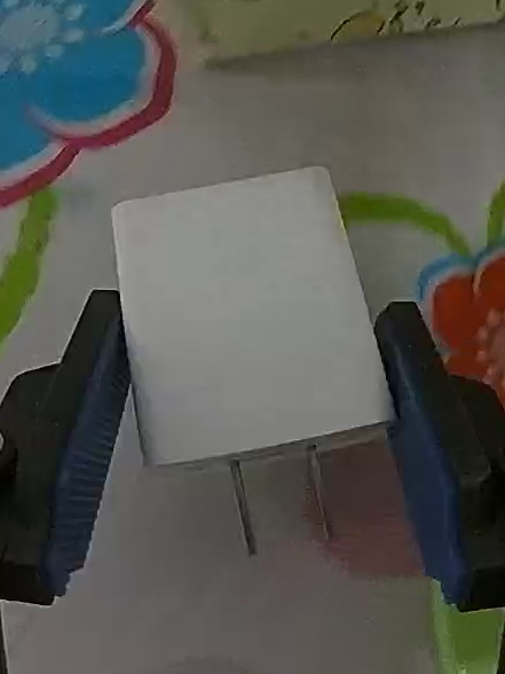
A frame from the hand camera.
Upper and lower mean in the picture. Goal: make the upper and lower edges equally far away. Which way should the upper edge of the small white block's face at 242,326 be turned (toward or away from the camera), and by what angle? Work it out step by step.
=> Normal (right, down, forward): [-0.10, -0.25, -0.96]
Result: turn it 15 degrees toward the camera
